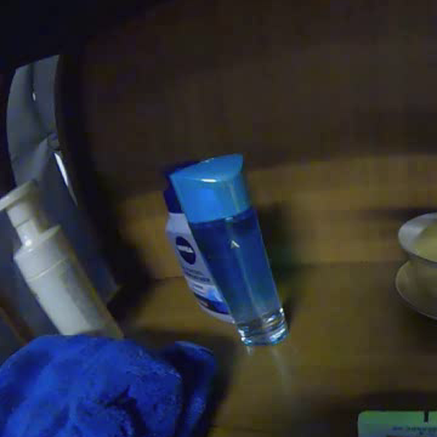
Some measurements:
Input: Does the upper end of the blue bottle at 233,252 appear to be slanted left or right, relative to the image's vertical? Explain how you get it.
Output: Ends: upper 203,160; lower 271,345
Result: Left.
